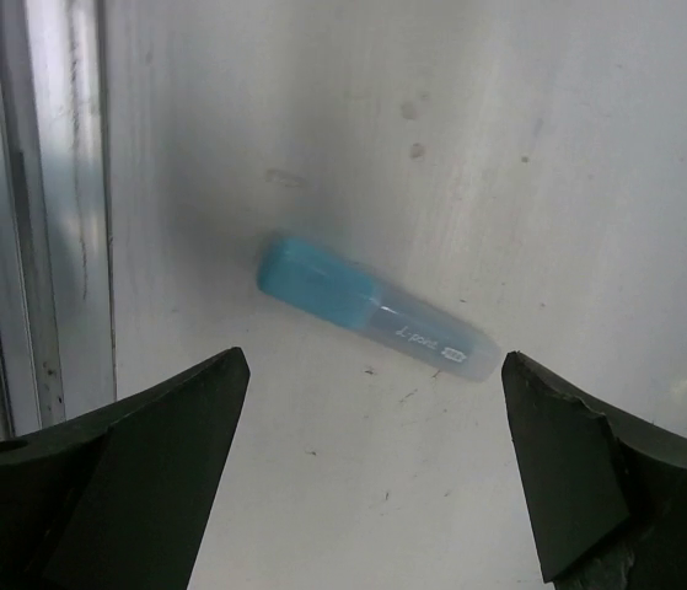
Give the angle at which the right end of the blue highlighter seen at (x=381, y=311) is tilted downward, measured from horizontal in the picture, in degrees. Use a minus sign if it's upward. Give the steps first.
Ends: right (x=497, y=366); left (x=264, y=255)
Result: 25

